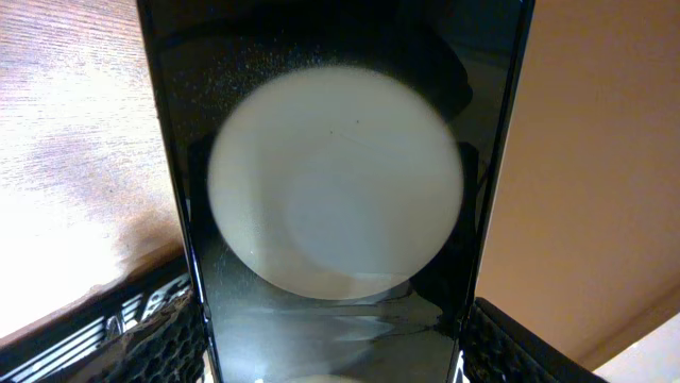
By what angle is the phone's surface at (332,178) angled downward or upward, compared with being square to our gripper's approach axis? 3° upward
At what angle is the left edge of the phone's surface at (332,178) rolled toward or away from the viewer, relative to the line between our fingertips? 1° toward the viewer
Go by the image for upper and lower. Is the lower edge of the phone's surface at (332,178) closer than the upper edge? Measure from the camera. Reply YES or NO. NO
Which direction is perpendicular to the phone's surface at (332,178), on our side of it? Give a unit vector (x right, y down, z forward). [0.01, 0.38, -0.92]
